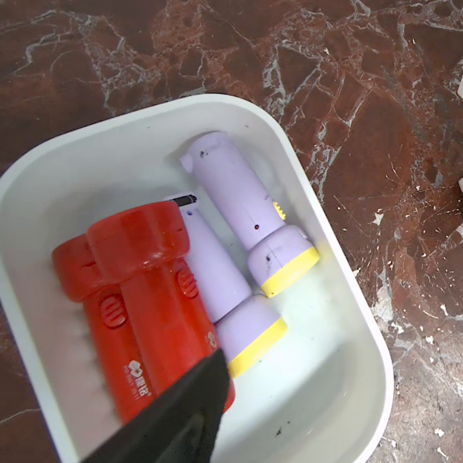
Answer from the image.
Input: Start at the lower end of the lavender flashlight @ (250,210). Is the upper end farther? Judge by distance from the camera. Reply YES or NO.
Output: YES
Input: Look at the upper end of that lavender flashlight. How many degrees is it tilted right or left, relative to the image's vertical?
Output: Left by 33°
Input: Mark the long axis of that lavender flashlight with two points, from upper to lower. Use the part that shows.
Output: (202,135) and (296,280)
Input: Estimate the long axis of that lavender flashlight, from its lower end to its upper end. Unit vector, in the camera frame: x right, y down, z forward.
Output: x=-0.52, y=-0.81, z=0.27
